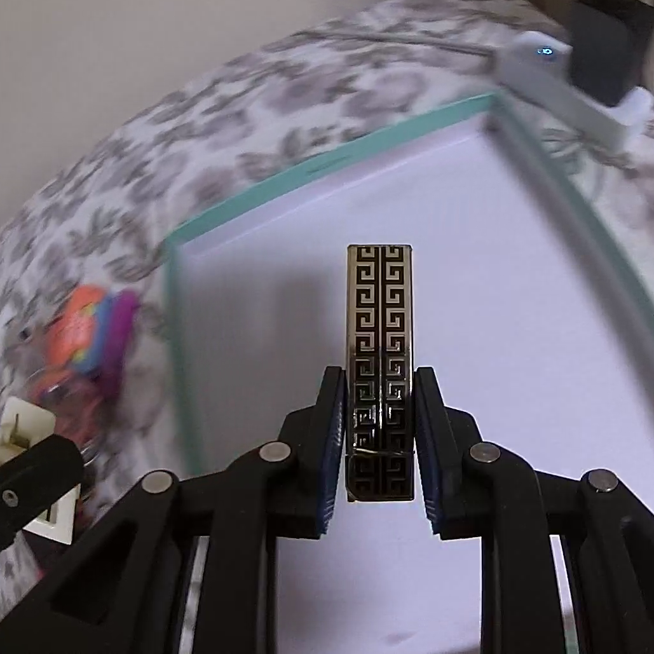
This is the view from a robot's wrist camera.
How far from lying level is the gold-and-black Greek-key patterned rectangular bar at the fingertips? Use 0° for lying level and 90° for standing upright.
13°
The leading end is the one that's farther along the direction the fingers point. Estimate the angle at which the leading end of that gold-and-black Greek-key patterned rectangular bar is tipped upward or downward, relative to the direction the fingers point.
62° up
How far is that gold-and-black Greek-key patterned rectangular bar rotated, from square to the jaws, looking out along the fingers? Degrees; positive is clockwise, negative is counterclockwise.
-1
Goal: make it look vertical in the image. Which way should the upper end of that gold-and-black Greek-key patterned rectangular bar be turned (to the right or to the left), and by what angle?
turn it 1° right
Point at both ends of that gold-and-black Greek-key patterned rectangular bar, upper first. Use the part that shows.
x=376, y=245 and x=381, y=501
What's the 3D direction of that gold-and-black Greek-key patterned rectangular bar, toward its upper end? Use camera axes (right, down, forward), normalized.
(0.00, -0.99, 0.11)
